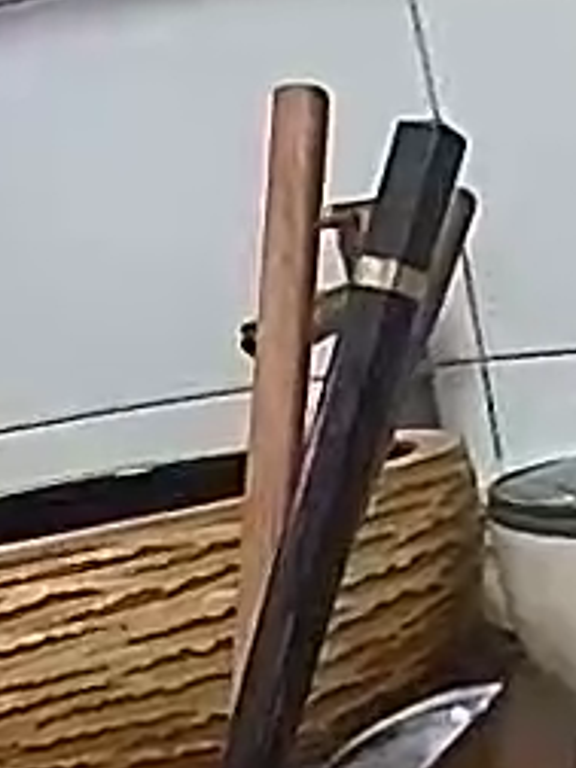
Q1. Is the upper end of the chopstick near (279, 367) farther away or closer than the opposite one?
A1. farther away

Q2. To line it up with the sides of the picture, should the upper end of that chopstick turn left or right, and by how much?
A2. turn it left by 5°

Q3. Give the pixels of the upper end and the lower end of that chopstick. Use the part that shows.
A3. (303, 83) and (252, 654)

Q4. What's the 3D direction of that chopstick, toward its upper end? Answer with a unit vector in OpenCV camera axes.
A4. [0.10, -0.97, 0.21]

